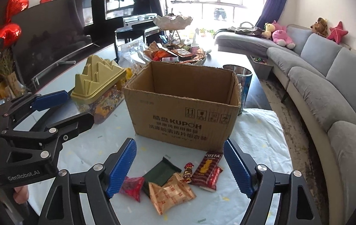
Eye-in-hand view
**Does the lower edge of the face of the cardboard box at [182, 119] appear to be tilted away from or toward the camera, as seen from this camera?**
away

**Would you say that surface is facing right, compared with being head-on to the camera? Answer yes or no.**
no

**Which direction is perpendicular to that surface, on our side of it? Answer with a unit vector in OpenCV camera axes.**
[-0.29, 0.66, -0.69]

